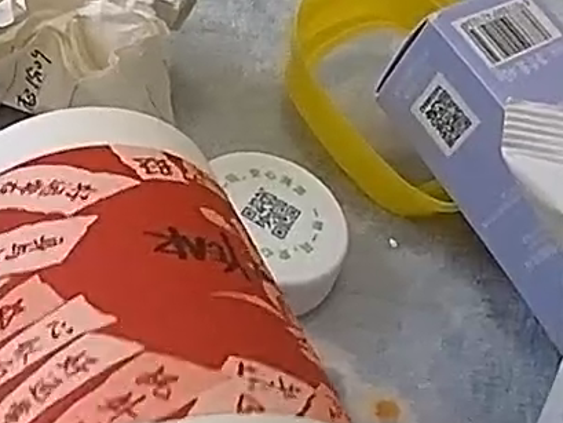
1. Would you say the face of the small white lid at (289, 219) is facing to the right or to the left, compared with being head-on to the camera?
To the right
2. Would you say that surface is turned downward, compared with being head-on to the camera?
No
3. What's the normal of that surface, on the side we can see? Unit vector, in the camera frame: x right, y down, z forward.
(0.32, -0.61, -0.72)
